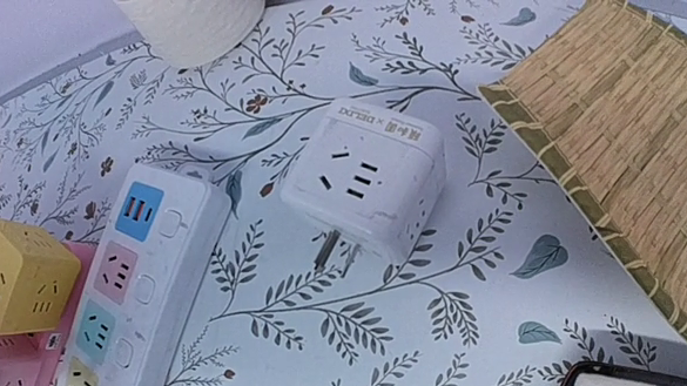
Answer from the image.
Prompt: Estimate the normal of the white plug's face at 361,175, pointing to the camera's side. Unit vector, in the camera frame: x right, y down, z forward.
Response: [-0.28, -0.33, -0.90]

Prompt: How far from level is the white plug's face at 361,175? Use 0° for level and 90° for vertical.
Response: 2 deg

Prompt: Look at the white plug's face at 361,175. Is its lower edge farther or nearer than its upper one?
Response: Nearer

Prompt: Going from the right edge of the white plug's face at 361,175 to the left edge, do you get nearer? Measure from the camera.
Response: No

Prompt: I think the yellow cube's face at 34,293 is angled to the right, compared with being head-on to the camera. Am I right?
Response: Yes

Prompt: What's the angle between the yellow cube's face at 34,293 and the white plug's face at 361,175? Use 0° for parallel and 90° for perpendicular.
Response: 75 deg

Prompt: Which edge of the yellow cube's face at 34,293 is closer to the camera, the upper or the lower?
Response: Upper

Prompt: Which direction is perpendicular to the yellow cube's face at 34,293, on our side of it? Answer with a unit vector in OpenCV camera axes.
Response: [0.86, 0.49, -0.17]

